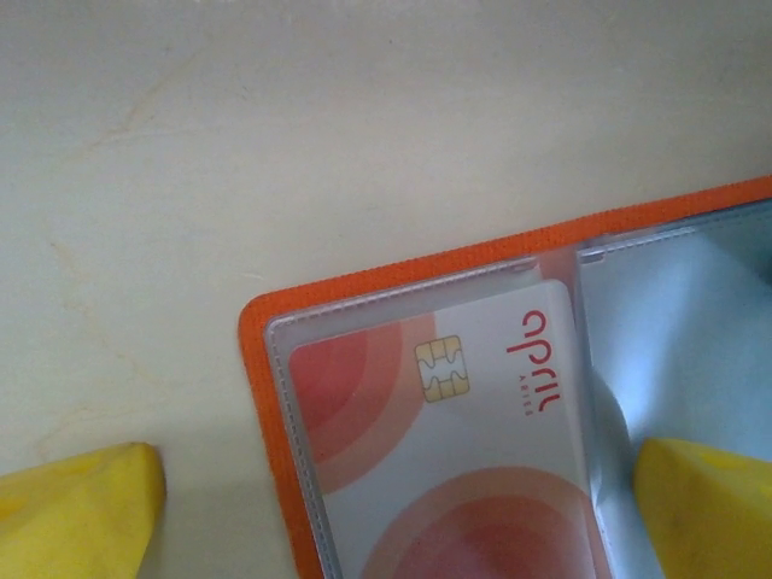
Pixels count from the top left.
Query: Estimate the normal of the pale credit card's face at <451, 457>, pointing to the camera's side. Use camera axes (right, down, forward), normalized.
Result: (0.02, 0.04, -1.00)
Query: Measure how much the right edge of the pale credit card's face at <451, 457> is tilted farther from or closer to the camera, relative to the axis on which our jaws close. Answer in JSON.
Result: {"direction": "farther", "degrees": 2}
